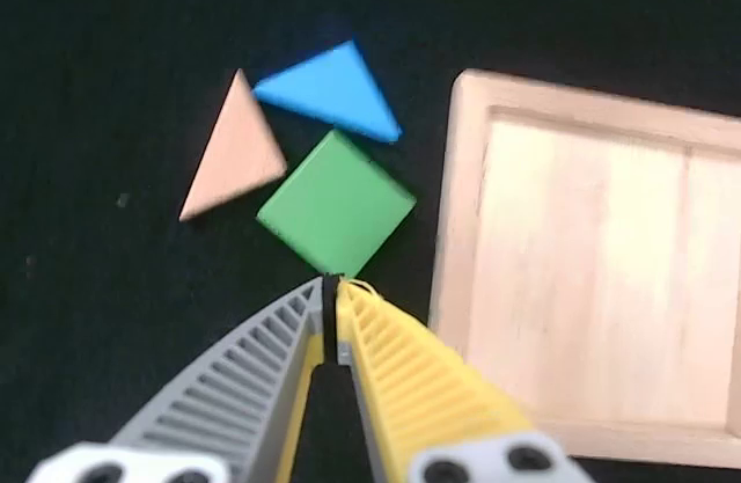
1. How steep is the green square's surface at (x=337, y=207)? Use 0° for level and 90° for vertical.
2°
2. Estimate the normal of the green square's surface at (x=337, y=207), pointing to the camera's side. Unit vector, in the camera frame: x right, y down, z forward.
x=0.16, y=0.04, z=-0.99
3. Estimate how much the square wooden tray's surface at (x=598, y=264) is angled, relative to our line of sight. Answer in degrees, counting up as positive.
-4
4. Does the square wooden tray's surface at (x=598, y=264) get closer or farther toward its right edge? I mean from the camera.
farther
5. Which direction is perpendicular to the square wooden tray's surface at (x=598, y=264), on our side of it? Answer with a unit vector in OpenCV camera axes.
x=0.14, y=0.03, z=-0.99
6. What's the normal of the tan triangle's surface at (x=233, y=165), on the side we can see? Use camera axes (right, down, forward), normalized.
x=0.18, y=0.09, z=-0.98
